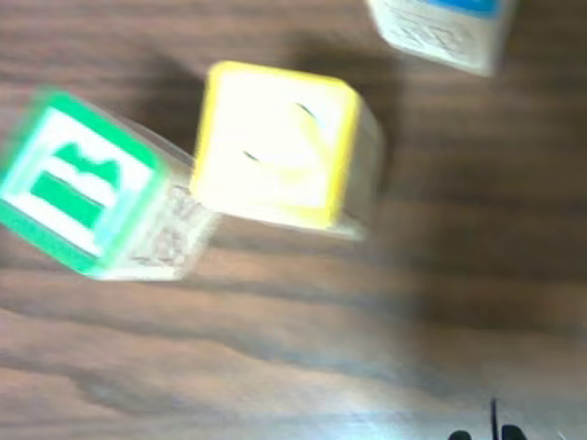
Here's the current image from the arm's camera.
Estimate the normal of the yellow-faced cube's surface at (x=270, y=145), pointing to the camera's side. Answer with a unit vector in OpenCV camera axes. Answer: x=-0.35, y=-0.08, z=-0.93
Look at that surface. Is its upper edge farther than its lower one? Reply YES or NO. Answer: YES
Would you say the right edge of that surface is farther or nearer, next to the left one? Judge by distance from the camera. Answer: Nearer.
